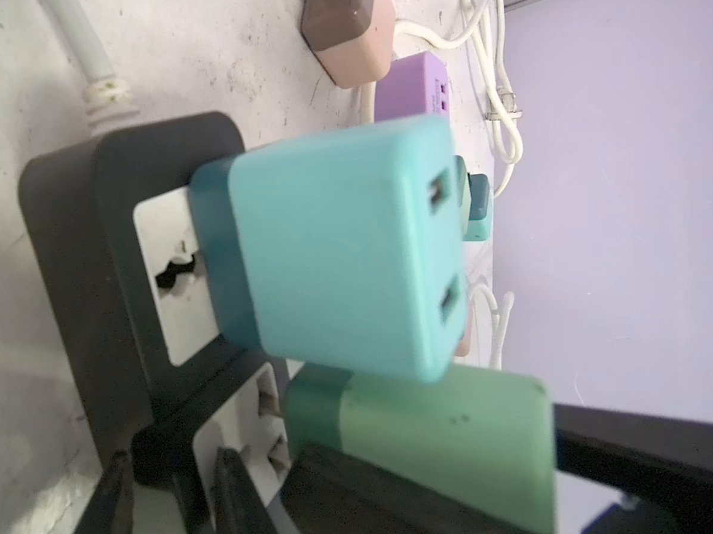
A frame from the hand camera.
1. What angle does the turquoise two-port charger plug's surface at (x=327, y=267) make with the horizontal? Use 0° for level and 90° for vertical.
88°
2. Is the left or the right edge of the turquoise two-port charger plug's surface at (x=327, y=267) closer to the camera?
right
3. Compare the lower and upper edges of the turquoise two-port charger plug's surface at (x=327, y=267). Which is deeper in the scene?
lower
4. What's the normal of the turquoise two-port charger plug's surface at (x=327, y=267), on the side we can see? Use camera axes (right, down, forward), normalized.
x=-0.33, y=0.39, z=-0.86
